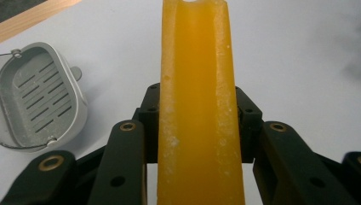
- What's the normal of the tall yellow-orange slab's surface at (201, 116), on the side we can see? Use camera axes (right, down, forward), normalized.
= [-0.01, -0.27, -0.96]
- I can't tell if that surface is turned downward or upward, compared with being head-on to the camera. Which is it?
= up
